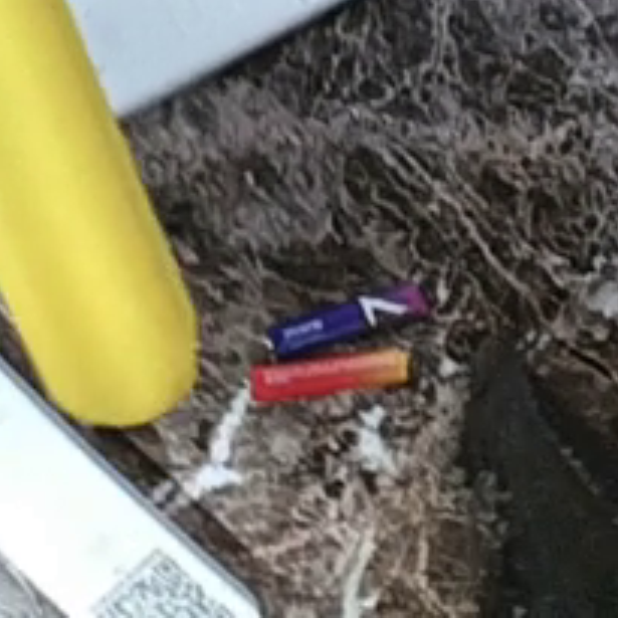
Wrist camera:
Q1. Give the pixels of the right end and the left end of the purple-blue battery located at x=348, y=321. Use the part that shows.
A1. x=426, y=294 and x=269, y=345

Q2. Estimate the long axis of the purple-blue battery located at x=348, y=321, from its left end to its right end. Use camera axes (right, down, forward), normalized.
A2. (0.95, -0.29, 0.13)

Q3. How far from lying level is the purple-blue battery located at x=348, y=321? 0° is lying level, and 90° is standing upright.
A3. 0°.

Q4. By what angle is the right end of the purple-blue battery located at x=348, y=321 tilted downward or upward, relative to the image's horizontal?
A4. Up by 18°.

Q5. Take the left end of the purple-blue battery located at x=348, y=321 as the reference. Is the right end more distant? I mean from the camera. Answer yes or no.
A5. Yes.

